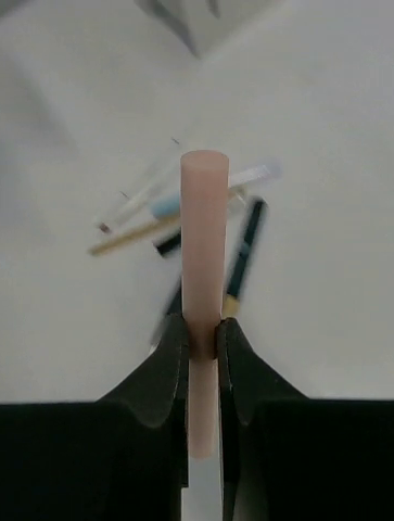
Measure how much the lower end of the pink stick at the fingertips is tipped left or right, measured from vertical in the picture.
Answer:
0°.
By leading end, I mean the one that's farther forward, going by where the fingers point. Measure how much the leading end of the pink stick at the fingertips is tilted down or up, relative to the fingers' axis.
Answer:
72° up.
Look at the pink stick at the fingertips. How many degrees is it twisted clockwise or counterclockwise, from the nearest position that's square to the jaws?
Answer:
1° clockwise.
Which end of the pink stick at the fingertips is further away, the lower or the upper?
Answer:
The lower end.
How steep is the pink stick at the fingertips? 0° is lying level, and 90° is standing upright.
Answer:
51°.
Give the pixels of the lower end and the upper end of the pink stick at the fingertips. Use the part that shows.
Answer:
(203, 457) and (204, 151)
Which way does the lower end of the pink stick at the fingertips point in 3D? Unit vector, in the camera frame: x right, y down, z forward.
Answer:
x=0.00, y=0.86, z=0.50
